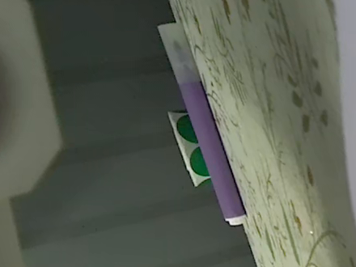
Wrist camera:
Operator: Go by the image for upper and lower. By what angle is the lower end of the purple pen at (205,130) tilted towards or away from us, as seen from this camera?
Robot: 2° towards us
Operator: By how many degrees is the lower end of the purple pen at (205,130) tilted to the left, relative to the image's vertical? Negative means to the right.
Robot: -19
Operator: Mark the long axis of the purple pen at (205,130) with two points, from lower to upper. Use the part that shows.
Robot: (238,224) and (168,23)
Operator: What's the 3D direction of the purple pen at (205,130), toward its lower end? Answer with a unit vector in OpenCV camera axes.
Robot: [0.26, 0.96, -0.04]
